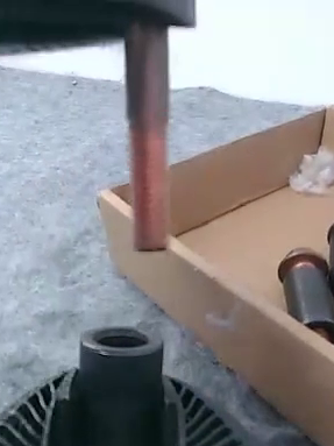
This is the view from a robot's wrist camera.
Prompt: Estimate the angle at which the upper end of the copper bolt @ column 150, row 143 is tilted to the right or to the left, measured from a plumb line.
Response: Right by 5°

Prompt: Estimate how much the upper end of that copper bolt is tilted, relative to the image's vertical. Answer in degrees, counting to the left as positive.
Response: 1

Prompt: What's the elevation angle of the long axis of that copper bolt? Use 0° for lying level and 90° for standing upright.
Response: 67°

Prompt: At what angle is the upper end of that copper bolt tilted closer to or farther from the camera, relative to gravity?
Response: Farther by 23°

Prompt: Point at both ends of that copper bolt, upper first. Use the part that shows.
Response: column 148, row 23 and column 151, row 249

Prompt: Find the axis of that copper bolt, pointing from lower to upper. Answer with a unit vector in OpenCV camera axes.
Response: x=-0.01, y=-0.99, z=-0.12

